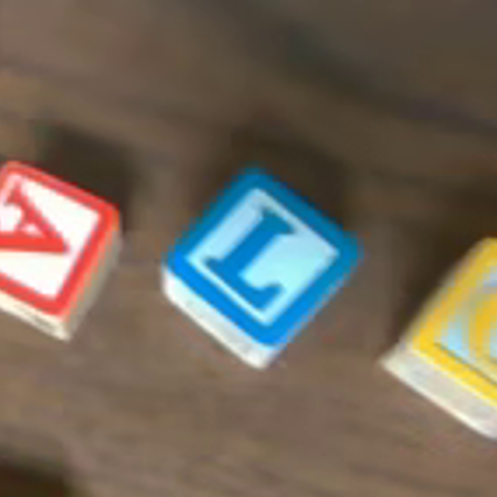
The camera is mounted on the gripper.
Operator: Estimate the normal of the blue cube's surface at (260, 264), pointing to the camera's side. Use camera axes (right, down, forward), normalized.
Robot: [0.05, -0.24, -0.97]
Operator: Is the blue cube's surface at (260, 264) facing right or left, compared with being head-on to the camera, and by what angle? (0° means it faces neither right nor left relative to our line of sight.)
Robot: 3 degrees right
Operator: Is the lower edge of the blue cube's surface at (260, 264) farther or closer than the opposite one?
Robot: closer
